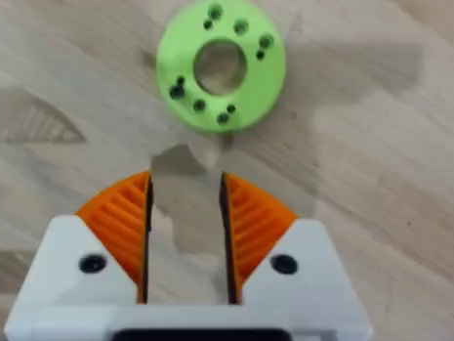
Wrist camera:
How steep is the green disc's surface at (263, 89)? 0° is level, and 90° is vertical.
1 degree.
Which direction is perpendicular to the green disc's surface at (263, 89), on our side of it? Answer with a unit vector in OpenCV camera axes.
[0.04, 0.26, -0.97]
